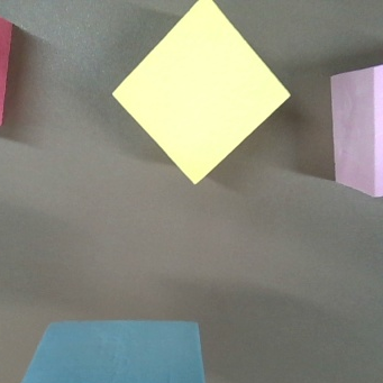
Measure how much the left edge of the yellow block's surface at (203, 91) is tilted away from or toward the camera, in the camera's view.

Toward by 3 degrees.

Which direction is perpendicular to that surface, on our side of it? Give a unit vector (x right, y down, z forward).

[0.03, 0.18, -0.98]

